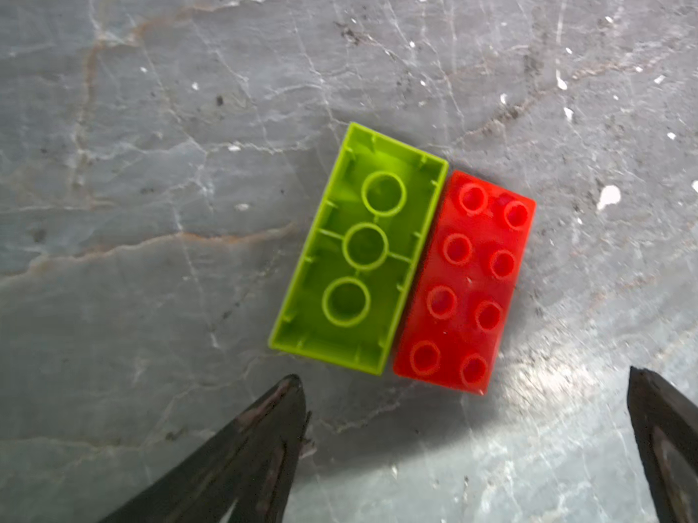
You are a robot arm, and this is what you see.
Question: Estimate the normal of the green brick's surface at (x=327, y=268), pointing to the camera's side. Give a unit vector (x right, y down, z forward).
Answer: (-0.05, 0.06, -1.00)

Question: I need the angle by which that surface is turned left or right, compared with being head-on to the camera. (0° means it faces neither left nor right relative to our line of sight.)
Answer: 6 deg left

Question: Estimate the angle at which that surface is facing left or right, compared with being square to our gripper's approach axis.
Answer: 19 deg right

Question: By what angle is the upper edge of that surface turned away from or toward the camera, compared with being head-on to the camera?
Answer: 4 deg toward the camera

